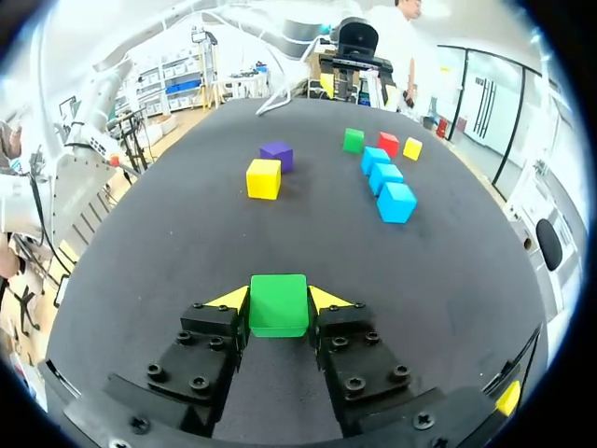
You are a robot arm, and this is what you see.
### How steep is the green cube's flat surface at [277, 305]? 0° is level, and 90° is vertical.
3 deg

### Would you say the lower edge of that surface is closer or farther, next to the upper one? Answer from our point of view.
Closer

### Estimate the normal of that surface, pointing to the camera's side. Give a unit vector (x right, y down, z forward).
x=0.05, y=-0.65, z=-0.76

